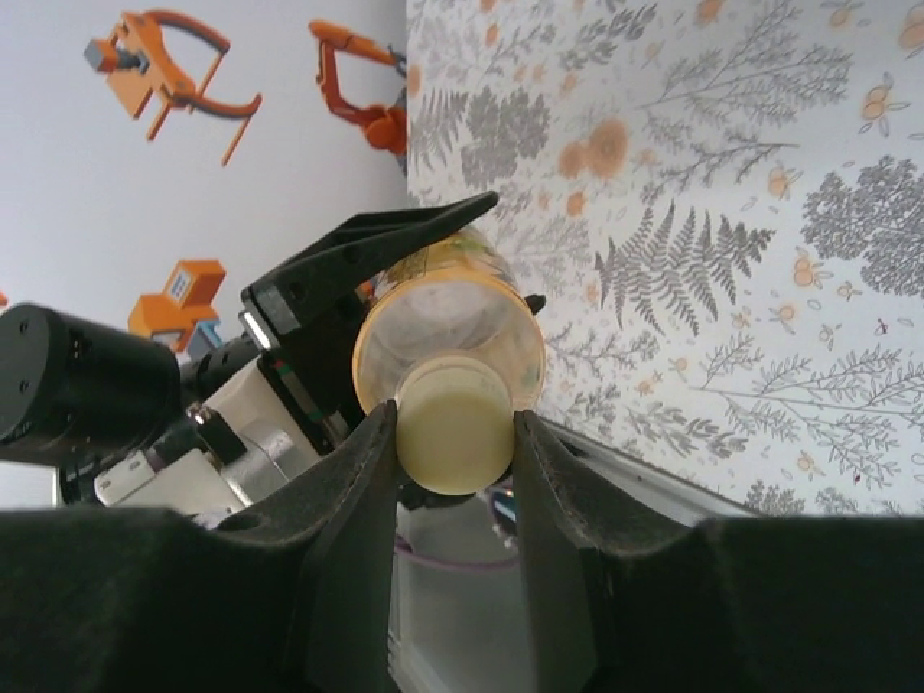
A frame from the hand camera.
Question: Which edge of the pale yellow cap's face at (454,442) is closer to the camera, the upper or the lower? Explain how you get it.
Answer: Normal (right, down, forward): x=0.00, y=0.26, z=-0.97
Result: upper

